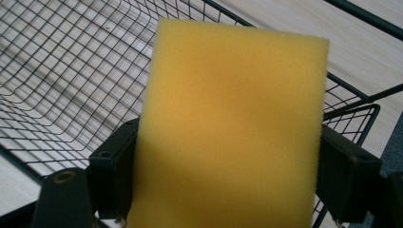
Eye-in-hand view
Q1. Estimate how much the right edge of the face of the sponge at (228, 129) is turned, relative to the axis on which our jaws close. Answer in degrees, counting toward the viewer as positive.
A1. 3

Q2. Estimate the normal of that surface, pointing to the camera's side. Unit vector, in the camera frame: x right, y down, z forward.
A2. (-0.04, -0.07, -1.00)

